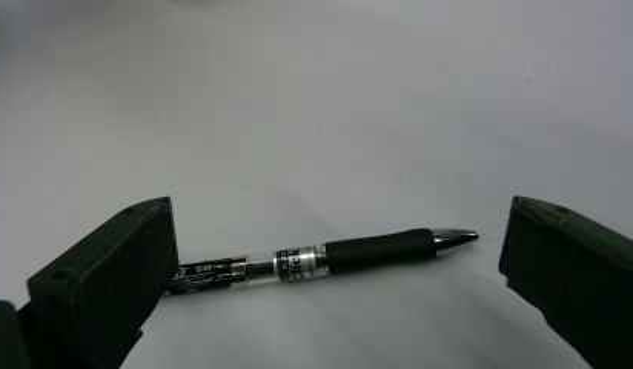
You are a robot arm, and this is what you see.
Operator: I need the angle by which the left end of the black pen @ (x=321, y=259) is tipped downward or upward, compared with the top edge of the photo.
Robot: 9 degrees down.
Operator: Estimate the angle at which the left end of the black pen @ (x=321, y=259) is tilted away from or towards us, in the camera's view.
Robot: 5 degrees away.
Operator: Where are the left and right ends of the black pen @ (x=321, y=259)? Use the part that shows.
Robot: (x=167, y=283) and (x=477, y=234)
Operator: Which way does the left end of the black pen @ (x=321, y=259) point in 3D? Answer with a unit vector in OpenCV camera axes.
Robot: x=-0.98, y=0.17, z=0.05
